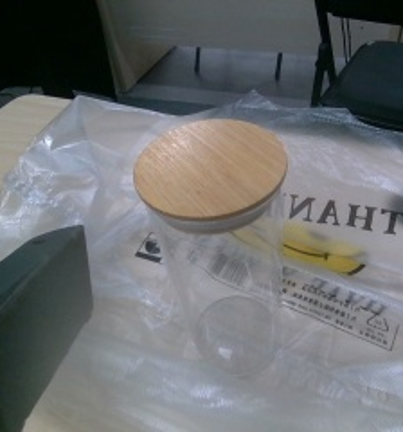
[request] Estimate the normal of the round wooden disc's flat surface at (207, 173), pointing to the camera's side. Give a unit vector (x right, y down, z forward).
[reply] [-0.14, -0.70, -0.70]
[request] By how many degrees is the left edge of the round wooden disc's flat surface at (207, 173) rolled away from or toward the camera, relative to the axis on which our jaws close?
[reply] 6 degrees away from the camera
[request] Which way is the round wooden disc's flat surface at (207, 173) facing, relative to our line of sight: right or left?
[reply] Left
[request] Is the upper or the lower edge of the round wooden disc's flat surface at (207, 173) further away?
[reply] The upper edge
